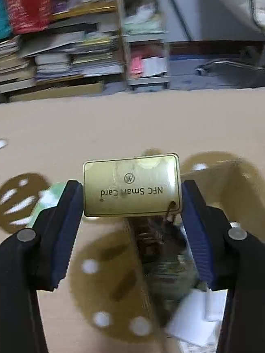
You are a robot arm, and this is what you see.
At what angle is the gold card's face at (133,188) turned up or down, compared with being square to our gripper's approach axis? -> 28° up
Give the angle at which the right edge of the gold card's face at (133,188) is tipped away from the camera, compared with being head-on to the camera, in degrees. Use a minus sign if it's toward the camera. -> -5
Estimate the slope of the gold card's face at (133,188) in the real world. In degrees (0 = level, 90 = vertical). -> 34°
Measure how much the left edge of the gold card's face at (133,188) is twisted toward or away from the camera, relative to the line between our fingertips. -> 6° away
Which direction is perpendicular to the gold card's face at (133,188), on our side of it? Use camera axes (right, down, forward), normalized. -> x=-0.08, y=-0.01, z=-1.00
